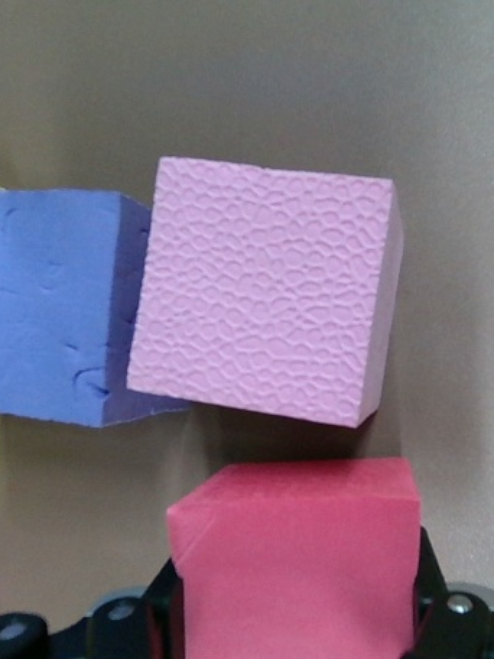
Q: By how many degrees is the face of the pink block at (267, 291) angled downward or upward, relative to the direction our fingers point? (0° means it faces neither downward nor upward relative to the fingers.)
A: Up by 8°.
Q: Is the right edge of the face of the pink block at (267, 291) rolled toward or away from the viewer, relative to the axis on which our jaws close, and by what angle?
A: Toward by 8°.
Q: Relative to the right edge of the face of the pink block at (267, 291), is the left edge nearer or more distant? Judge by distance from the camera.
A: More distant.
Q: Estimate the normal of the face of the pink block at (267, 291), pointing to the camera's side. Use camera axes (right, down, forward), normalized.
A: (-0.30, -0.05, -0.95)
